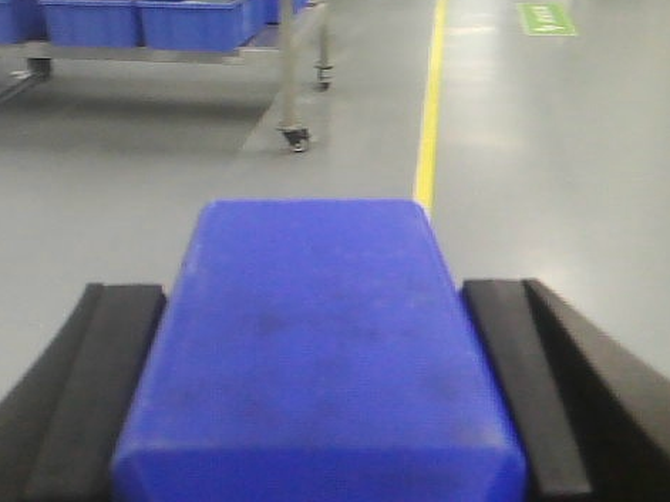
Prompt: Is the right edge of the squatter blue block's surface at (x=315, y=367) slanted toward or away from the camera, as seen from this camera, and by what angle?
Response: 2° toward

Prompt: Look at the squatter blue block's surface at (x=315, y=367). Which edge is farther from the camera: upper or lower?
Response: Upper

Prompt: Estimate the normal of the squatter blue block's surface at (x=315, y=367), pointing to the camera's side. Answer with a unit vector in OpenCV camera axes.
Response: [-0.01, -0.86, -0.51]

